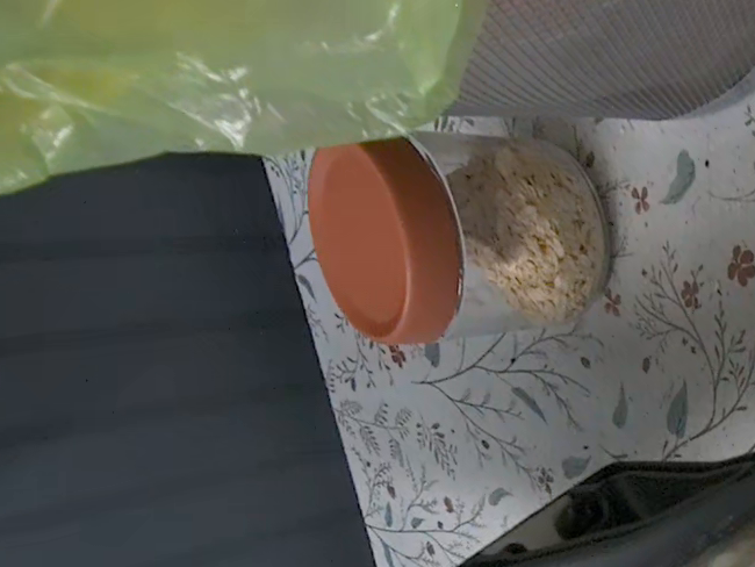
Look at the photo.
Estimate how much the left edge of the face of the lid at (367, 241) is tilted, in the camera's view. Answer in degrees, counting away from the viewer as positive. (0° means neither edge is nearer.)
62
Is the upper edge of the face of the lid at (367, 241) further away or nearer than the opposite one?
Nearer
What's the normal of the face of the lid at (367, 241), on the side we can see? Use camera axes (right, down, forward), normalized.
x=-0.87, y=0.19, z=-0.46
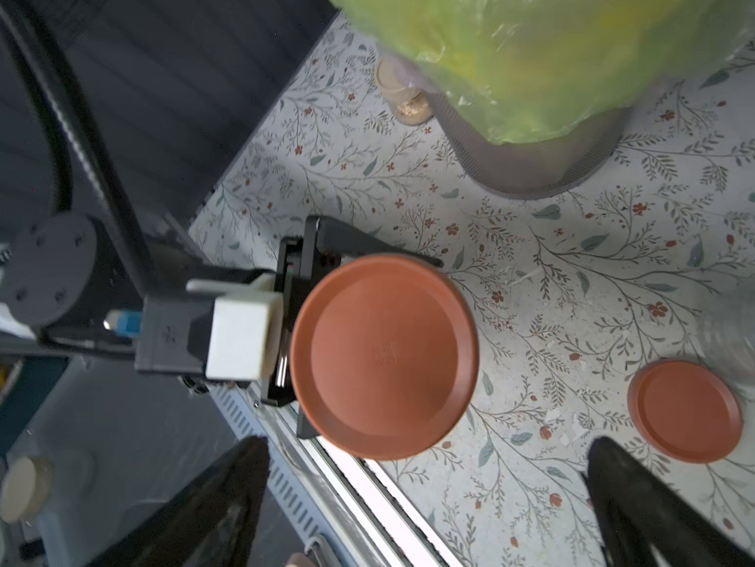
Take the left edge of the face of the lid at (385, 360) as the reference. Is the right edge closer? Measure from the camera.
Yes
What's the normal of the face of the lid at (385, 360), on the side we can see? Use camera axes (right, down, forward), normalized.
x=-0.18, y=-0.03, z=-0.98
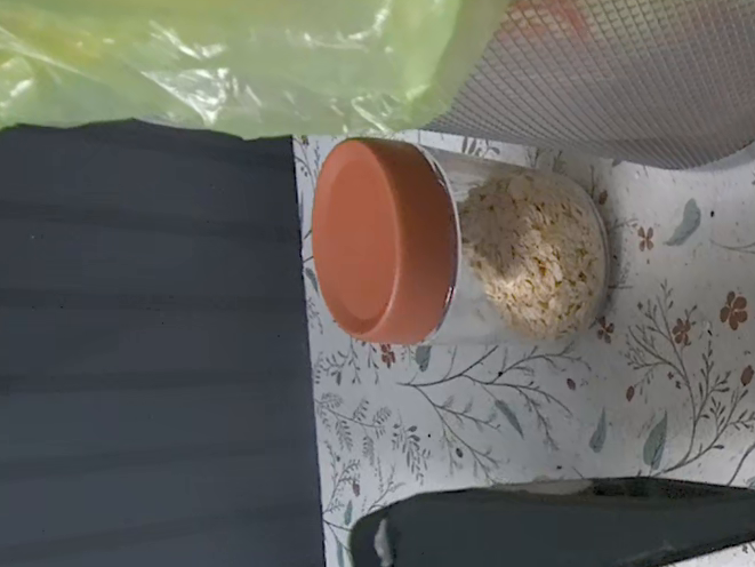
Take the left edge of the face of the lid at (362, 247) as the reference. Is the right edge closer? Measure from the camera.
Yes
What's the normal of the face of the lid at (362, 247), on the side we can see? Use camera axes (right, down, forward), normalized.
x=-0.89, y=0.02, z=-0.45
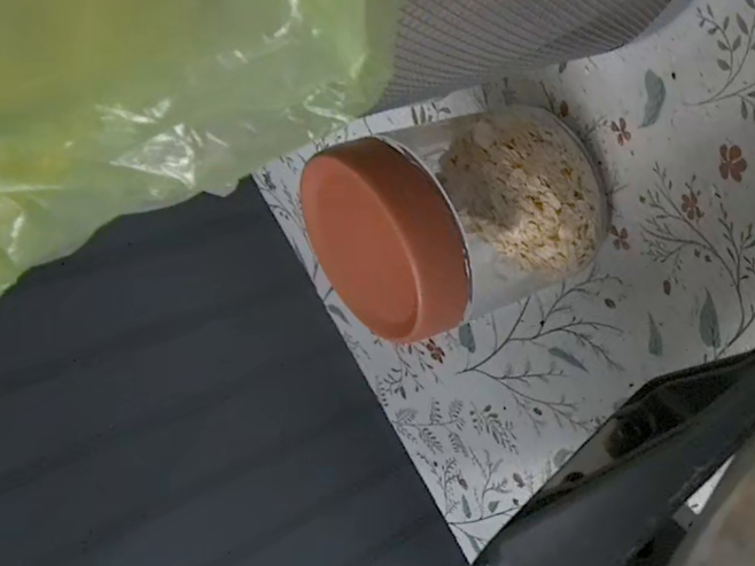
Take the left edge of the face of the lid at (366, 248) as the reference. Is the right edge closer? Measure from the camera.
Yes
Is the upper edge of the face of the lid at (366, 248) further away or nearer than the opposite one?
Nearer
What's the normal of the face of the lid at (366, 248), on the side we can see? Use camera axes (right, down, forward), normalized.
x=-0.81, y=0.40, z=-0.43
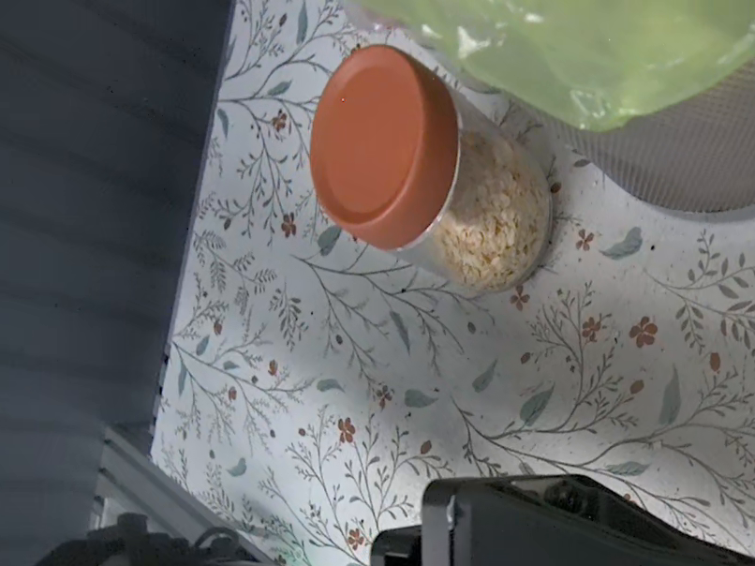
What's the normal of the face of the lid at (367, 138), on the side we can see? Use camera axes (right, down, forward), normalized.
x=-0.73, y=-0.19, z=-0.65
